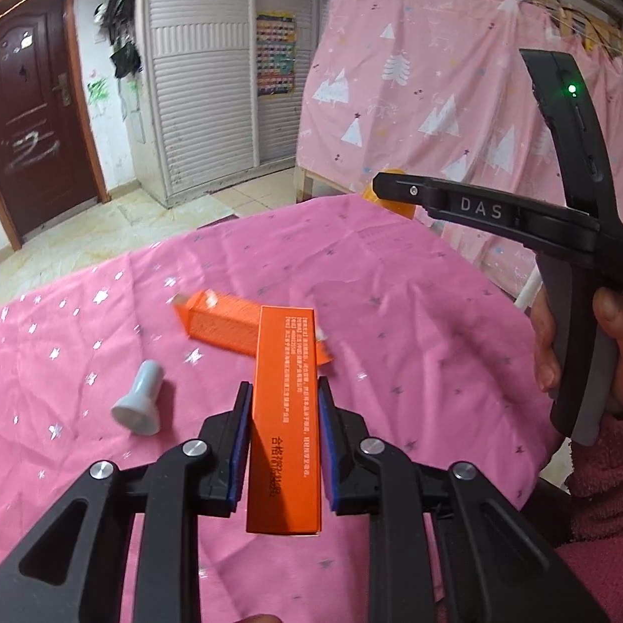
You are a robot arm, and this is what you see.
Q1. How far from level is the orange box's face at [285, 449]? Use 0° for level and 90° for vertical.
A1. 2°

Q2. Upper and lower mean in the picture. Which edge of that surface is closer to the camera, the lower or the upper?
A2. The lower edge

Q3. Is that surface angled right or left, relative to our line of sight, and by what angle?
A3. Right by 3°

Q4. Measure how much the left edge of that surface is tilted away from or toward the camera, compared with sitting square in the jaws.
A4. Toward the camera by 2°

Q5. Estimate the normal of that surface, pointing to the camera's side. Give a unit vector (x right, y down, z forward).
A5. (0.11, -0.67, -0.74)

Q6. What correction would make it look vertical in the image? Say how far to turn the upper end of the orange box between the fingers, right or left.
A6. 0°

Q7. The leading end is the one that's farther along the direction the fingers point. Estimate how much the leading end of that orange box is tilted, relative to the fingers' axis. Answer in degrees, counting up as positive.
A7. 34

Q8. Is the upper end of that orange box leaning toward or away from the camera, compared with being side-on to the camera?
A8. Away from the camera

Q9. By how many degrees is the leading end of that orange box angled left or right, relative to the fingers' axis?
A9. Right by 1°

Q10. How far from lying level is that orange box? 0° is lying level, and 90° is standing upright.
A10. 2°

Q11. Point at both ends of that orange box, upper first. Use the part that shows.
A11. [286, 306] and [284, 534]

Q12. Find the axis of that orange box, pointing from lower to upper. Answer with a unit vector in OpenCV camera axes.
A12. (-0.05, -0.75, 0.66)

